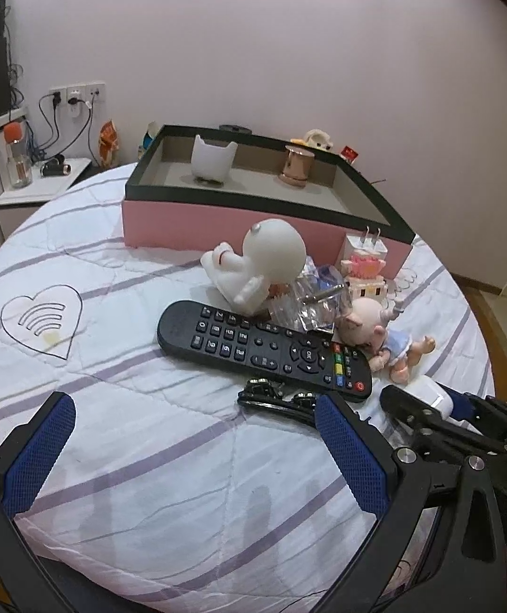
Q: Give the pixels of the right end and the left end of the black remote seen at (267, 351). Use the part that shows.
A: (375, 379) and (159, 321)
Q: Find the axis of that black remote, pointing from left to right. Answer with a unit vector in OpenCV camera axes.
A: (0.96, 0.27, 0.12)
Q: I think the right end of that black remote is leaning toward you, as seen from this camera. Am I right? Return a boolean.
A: false
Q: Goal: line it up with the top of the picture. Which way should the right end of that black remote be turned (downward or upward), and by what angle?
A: turn it up by 15 deg
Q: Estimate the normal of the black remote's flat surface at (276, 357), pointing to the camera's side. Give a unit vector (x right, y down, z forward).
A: (0.28, -0.69, -0.67)
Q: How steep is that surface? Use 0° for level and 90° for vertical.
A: 4 deg
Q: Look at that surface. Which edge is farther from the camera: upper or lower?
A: upper
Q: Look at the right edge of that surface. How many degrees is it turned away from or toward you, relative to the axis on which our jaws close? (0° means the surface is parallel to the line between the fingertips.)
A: away by 7 deg
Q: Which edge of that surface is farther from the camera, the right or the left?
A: right
